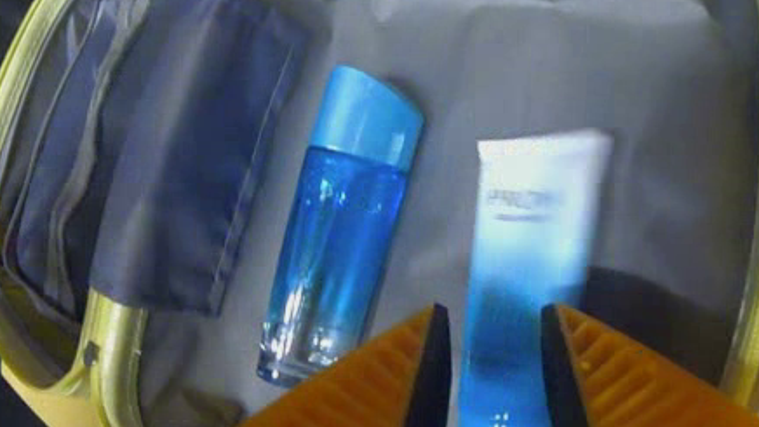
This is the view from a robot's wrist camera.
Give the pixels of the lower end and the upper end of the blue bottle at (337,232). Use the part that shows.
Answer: (297,388) and (385,76)
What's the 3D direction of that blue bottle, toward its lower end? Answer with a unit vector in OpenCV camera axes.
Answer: x=-0.25, y=0.96, z=0.07
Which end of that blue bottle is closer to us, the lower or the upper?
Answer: upper
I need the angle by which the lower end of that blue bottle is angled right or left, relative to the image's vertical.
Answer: 16° left
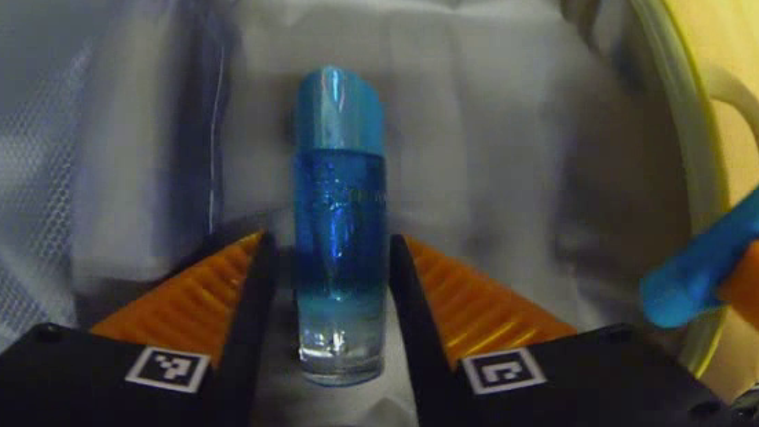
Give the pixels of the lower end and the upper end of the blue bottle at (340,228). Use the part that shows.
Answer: (336,384) and (343,68)
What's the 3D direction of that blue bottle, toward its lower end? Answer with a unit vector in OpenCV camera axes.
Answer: x=0.00, y=1.00, z=-0.04
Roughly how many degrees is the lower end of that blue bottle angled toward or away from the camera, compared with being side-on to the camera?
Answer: 0°
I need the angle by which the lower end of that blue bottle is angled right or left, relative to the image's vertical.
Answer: 1° left
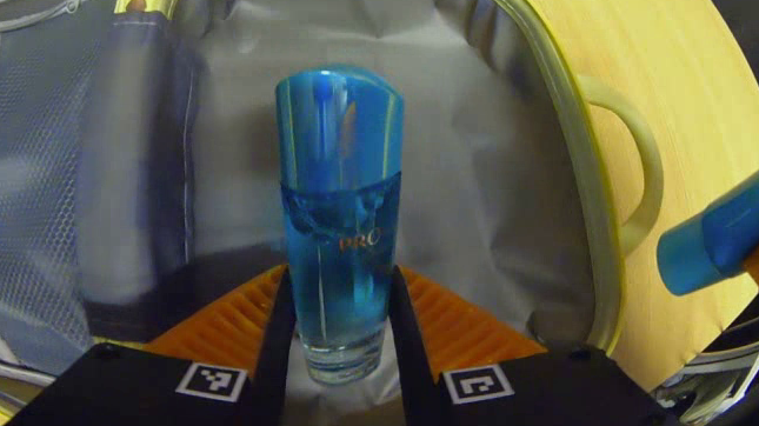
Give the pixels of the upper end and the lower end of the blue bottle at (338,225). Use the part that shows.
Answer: (337,66) and (341,383)
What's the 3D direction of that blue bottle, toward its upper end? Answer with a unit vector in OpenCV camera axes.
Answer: x=0.03, y=-0.86, z=-0.50
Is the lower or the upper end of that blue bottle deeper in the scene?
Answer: lower
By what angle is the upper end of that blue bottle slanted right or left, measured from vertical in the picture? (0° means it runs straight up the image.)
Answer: 1° left
